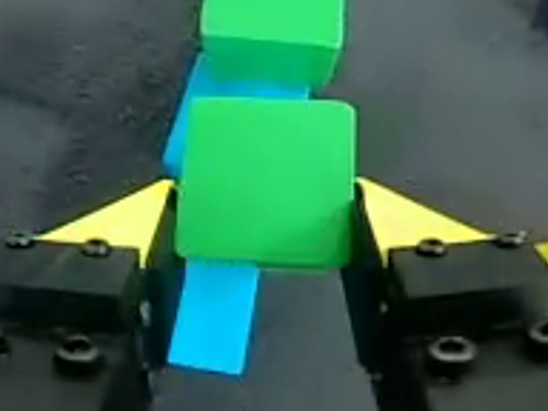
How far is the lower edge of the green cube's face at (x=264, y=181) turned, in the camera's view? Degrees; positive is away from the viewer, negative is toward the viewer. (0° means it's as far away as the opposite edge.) -8
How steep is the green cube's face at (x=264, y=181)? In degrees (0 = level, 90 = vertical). 2°
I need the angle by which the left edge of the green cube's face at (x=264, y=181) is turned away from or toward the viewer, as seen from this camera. 1° toward the viewer
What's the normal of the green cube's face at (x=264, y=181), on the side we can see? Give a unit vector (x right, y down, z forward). (0.03, -0.10, -0.99)
